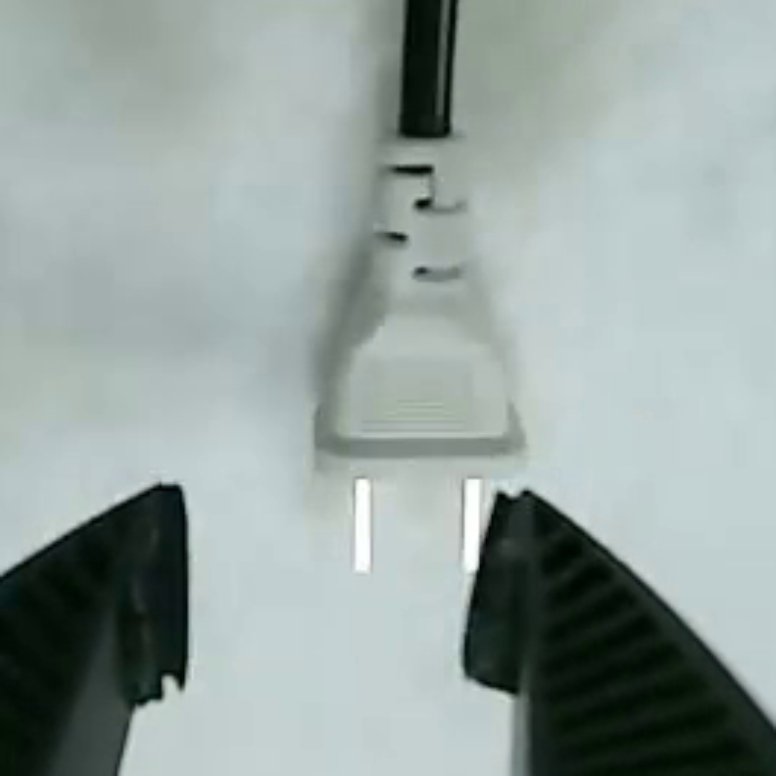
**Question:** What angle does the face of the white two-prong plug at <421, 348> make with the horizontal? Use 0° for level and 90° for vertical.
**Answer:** 5°

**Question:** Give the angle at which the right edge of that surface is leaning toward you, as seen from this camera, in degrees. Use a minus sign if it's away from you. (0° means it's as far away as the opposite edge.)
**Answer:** -6

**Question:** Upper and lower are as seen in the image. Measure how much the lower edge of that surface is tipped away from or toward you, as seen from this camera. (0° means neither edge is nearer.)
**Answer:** away by 22°

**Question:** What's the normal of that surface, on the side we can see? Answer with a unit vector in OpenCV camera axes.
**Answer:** x=0.07, y=0.39, z=-0.92

